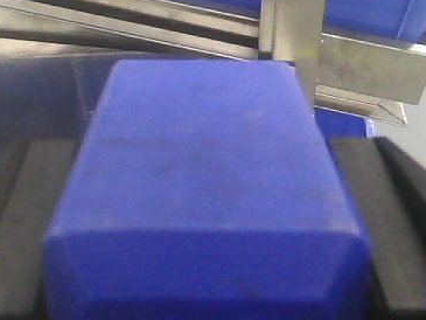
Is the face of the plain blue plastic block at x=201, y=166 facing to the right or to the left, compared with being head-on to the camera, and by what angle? 2° to the left
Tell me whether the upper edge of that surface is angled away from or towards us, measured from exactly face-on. away from us
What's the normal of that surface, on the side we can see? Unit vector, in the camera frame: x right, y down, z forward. (-0.02, -0.82, -0.57)
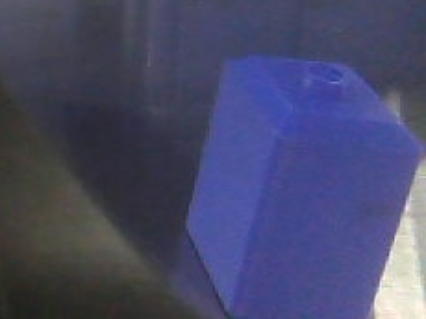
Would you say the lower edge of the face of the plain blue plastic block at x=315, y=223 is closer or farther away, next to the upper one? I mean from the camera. farther away
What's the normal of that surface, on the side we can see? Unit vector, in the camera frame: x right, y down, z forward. (0.28, 0.57, -0.77)
